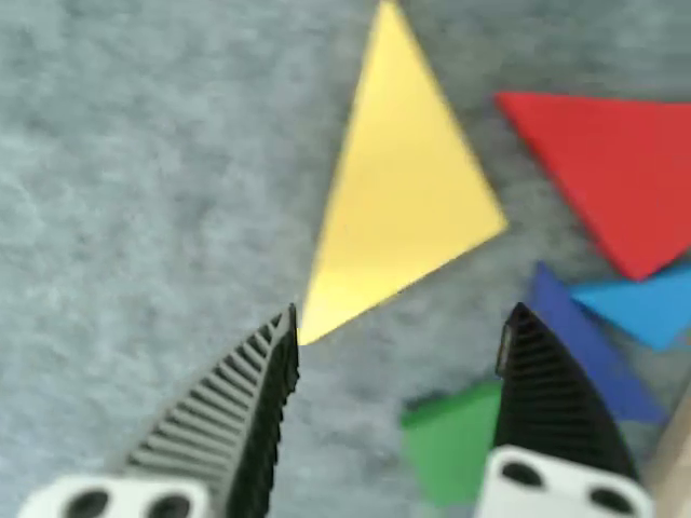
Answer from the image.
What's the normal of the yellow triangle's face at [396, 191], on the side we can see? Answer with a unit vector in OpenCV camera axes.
[-0.02, 0.23, -0.97]

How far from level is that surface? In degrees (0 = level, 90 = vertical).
3°.

